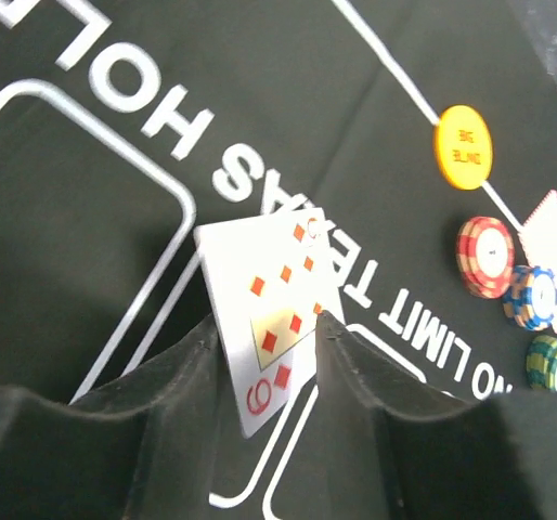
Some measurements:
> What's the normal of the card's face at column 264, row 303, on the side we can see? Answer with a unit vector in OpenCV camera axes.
[0.81, -0.09, -0.57]
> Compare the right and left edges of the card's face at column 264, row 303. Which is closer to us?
Left.
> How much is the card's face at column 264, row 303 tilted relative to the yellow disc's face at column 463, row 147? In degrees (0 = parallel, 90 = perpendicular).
24°.
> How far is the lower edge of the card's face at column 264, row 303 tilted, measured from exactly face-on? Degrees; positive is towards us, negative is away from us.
3
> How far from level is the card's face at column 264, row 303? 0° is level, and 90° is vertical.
22°.
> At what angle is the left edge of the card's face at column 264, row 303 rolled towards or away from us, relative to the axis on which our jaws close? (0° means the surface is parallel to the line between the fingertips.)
Towards by 54°.
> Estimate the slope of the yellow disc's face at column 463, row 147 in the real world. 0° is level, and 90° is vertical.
2°.
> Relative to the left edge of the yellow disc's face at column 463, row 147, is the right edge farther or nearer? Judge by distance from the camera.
Farther.
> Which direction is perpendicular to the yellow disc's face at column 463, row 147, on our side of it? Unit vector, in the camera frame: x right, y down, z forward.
[0.51, -0.04, -0.86]
